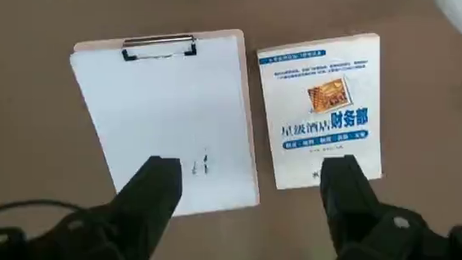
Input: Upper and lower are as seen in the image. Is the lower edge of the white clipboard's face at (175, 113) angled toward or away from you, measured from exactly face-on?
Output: away
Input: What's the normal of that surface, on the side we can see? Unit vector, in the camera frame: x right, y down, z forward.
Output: [-0.02, 0.56, -0.83]
